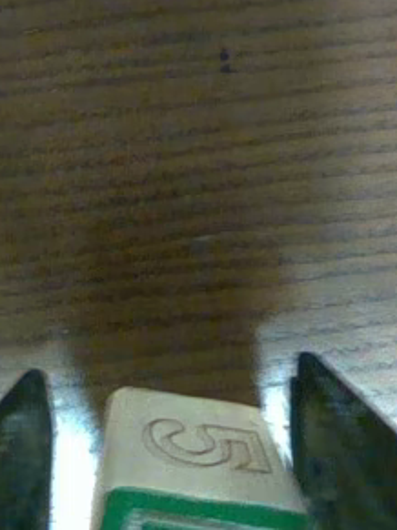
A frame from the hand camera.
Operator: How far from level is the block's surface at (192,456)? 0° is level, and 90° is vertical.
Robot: 89°
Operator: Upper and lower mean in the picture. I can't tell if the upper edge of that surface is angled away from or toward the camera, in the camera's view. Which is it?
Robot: away
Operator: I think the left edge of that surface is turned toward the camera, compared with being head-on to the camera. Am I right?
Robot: yes
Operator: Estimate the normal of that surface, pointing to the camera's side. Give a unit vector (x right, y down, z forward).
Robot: (0.16, -0.96, -0.22)
